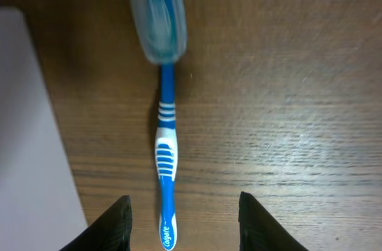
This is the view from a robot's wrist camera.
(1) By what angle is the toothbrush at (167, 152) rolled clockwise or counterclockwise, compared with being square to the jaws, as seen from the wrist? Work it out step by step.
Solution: Ends: lower (168, 250); upper (166, 64)
Axis, upper to lower (right, down, forward): (-0.04, 0.88, 0.47)
Fingers: (-0.05, -0.42, 0.91)
Result: Clockwise by 1 degree.
